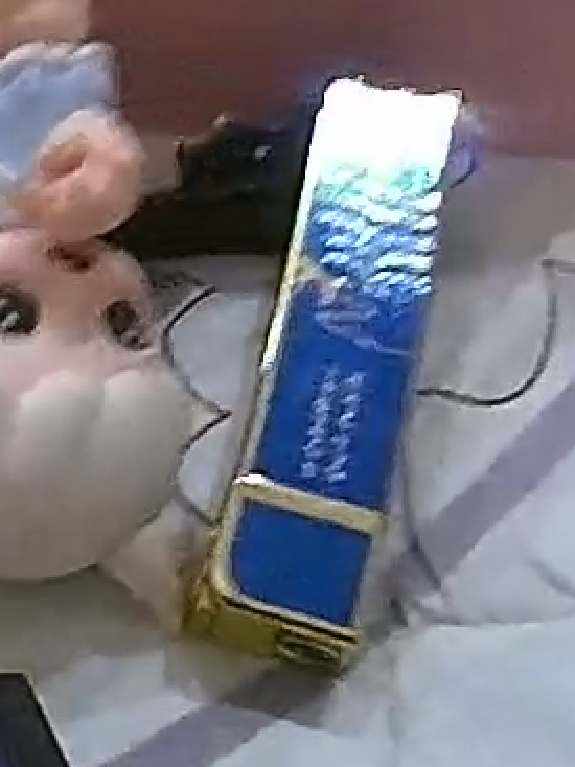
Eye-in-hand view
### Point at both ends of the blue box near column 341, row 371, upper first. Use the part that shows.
column 398, row 81 and column 264, row 657

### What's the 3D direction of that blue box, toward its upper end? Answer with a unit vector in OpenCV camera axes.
x=0.24, y=-0.89, z=0.38

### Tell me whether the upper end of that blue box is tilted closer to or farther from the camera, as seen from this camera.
farther

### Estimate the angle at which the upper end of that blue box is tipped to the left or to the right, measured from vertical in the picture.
13 degrees right

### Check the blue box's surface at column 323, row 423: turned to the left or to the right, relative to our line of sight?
right

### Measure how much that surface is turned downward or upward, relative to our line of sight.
20 degrees up

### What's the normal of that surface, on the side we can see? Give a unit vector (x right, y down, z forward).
x=0.13, y=-0.36, z=-0.92

